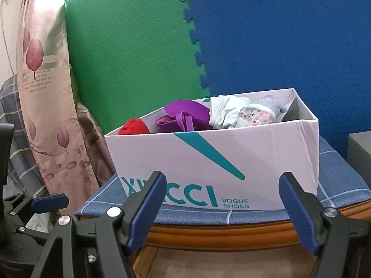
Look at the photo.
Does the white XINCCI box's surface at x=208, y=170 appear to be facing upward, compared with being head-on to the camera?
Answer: no
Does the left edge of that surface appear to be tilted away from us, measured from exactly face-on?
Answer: yes
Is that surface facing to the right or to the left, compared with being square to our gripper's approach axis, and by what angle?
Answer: to the left by 15 degrees
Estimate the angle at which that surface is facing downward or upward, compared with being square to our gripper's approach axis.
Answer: downward by 6 degrees
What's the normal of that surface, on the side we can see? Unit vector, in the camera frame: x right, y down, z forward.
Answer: x=-0.42, y=0.41, z=-0.81
